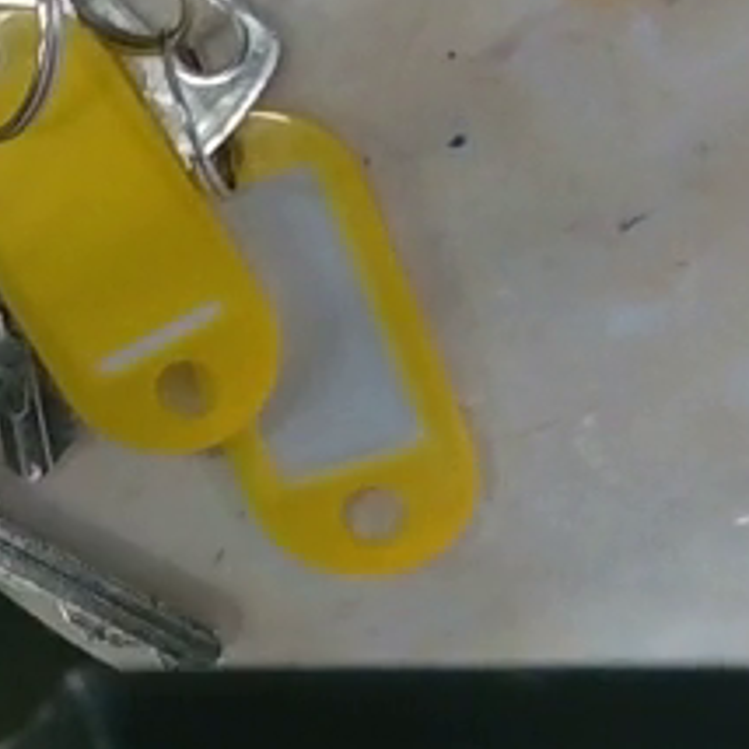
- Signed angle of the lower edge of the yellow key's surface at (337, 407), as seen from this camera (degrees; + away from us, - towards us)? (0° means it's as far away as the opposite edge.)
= 13
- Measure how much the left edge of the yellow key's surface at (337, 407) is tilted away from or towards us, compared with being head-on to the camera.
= towards by 2 degrees
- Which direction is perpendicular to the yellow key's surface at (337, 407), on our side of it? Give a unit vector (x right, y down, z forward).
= [0.06, 0.21, -0.98]
